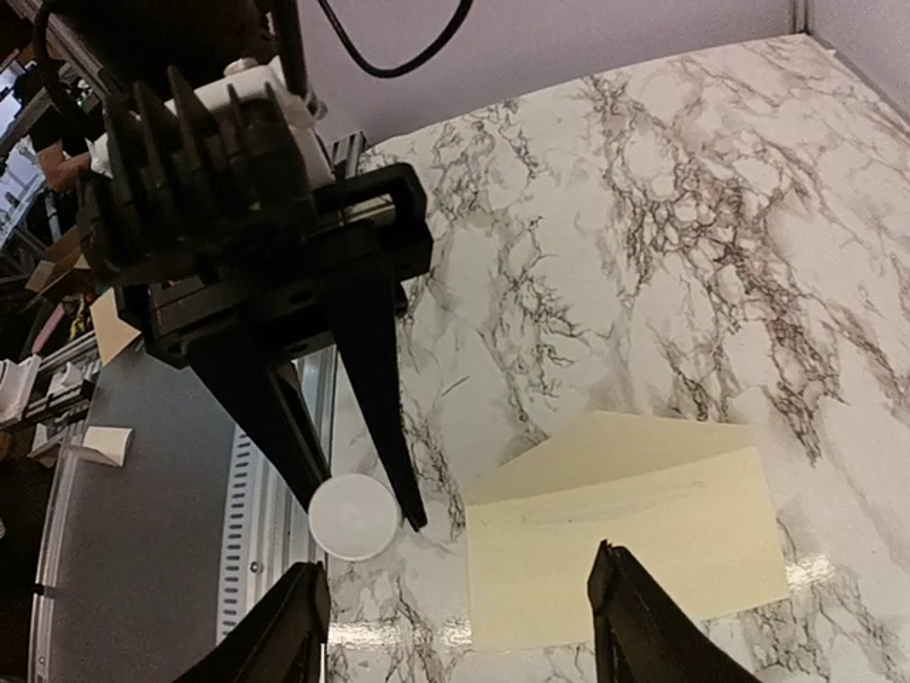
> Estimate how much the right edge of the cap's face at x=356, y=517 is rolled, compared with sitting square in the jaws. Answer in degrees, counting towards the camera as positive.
5
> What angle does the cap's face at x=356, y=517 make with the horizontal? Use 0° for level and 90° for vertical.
19°
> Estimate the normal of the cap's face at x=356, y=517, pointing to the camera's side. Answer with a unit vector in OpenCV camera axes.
x=-0.06, y=-0.41, z=-0.91
